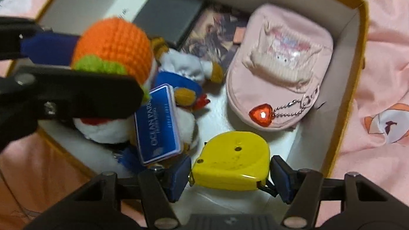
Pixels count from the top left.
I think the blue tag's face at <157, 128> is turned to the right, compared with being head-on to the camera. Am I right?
no

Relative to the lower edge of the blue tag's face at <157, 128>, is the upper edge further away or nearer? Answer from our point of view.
further away

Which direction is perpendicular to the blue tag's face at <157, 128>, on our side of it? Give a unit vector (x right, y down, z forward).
(-0.26, -0.34, -0.91)

